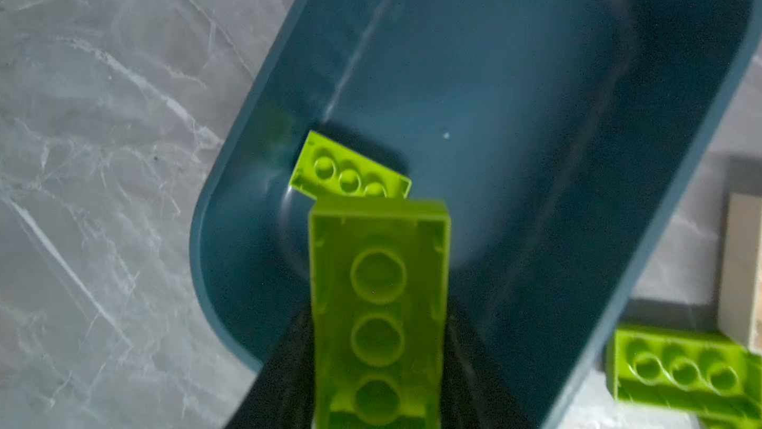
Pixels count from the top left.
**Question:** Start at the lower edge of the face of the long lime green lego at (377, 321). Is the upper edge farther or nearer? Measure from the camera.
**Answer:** nearer

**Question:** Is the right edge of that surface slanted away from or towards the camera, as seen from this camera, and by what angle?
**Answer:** towards the camera by 2 degrees

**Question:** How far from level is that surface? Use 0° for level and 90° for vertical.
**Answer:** 12 degrees

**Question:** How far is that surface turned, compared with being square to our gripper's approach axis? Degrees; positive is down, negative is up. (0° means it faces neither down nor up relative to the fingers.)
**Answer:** -24

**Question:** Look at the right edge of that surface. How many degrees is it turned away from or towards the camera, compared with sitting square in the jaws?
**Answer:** towards the camera by 2 degrees

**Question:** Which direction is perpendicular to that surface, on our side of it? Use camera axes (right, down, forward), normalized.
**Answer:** [-0.02, 0.29, -0.96]

